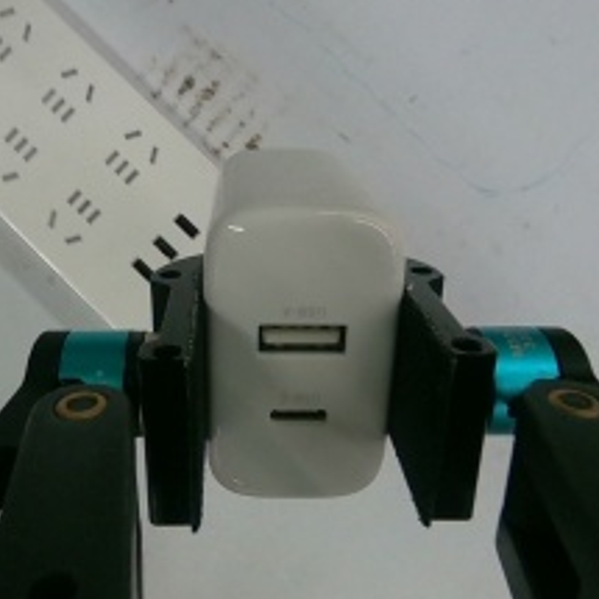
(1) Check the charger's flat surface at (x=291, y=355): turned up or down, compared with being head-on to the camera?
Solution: Down
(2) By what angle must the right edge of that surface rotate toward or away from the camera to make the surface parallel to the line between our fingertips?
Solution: 0°
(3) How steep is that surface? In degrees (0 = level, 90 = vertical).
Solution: 19°
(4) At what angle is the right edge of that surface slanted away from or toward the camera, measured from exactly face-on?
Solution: Away from the camera by 6°
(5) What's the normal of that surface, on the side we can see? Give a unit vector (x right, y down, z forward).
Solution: x=0.11, y=0.35, z=-0.93
